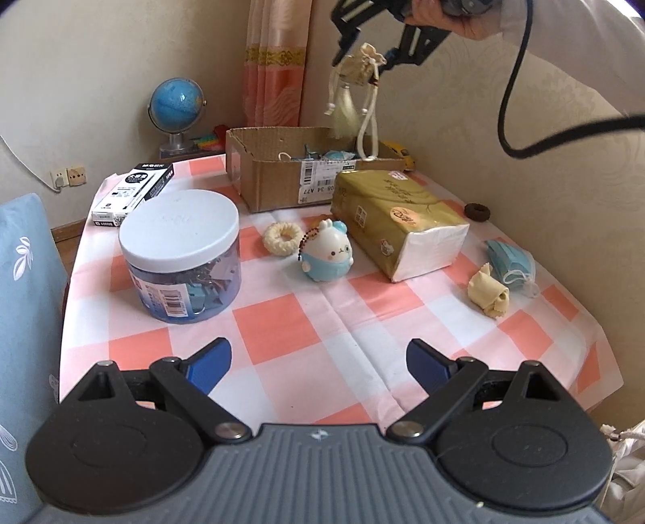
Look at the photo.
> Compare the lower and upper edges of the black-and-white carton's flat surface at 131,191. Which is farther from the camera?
upper
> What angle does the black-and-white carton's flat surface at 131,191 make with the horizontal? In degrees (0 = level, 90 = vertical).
3°
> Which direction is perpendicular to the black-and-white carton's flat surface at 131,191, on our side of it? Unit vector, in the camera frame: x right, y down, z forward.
x=0.17, y=-0.75, z=-0.63
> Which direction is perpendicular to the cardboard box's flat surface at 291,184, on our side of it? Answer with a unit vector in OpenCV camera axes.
x=0.43, y=0.66, z=-0.62
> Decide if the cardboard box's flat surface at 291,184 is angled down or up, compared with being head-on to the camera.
down
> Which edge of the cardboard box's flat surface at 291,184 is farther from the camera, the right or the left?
right
